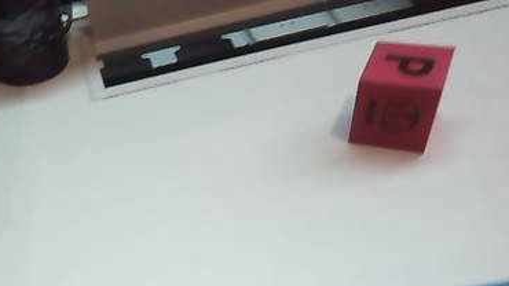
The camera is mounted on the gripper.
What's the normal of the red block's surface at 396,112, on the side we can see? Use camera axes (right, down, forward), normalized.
[-0.29, 0.57, -0.77]

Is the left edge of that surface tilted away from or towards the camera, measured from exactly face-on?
Away.

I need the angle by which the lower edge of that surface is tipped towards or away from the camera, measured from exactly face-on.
33° away.

